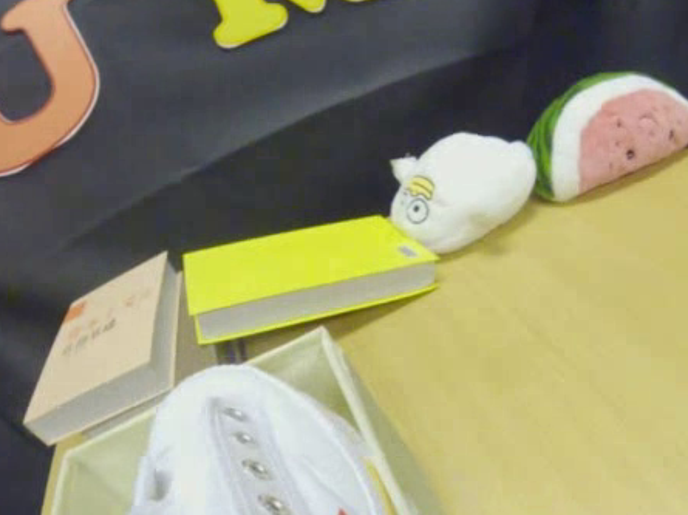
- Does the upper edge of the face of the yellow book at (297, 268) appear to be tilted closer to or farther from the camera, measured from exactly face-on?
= Farther
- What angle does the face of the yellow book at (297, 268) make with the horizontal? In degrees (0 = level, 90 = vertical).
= 23 degrees
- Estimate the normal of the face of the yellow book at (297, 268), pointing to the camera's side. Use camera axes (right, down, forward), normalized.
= (-0.03, -0.89, -0.46)
